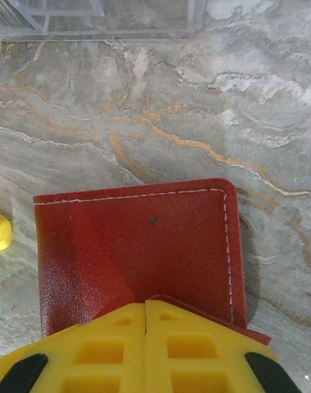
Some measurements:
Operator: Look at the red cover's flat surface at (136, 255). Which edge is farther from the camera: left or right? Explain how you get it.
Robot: Normal (right, down, forward): [-0.47, -0.01, -0.88]
Result: the left edge
